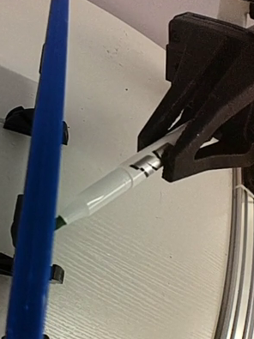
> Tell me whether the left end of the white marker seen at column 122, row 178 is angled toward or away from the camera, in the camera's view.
toward
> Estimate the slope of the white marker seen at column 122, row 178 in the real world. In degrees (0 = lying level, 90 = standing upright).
13 degrees
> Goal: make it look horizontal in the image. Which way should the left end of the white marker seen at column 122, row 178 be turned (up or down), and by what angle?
turn it up by 37 degrees
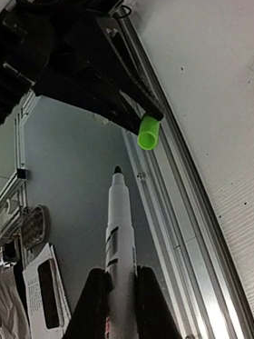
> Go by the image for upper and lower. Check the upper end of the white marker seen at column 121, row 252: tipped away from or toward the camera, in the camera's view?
away
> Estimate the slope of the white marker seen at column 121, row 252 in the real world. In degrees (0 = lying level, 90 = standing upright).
22 degrees
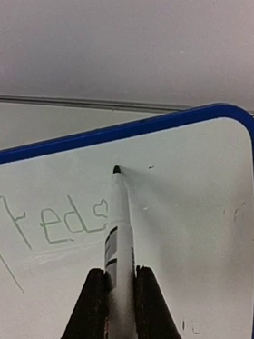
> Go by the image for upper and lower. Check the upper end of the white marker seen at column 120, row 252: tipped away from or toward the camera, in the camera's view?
away
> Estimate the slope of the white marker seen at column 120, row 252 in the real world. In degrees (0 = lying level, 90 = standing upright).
16 degrees
